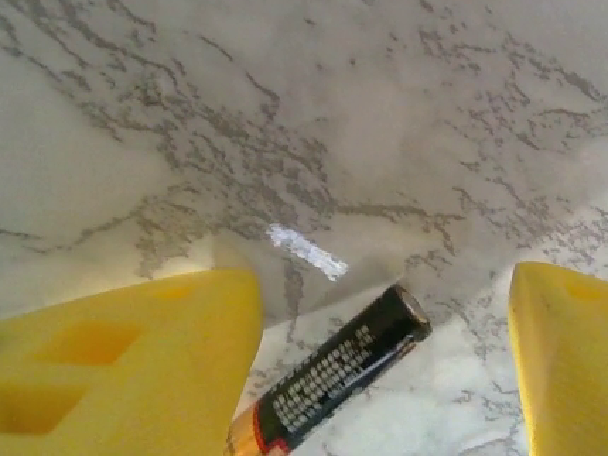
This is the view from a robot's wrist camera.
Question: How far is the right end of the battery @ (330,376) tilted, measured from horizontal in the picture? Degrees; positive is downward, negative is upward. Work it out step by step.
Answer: Ends: right (419,305); left (229,455)
Result: -38

